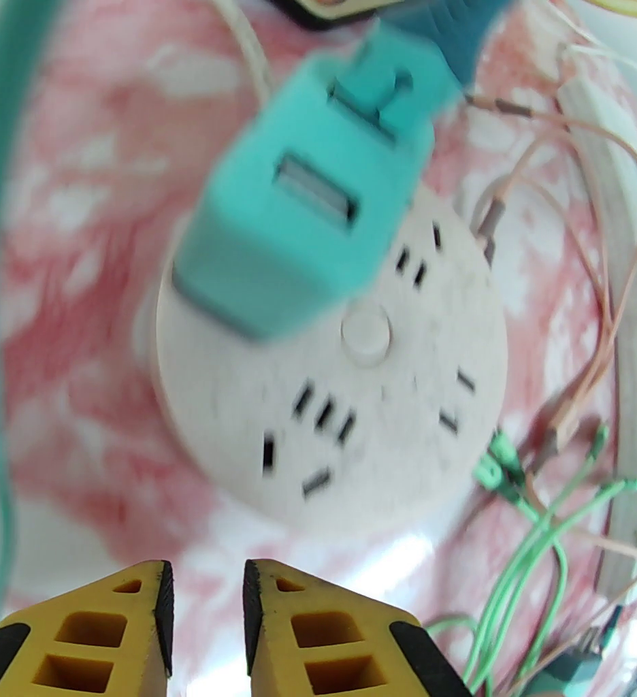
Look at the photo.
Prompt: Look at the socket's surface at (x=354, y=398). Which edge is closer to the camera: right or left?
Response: left

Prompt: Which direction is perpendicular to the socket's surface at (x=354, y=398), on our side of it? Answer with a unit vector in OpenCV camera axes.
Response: [0.38, -0.13, -0.92]

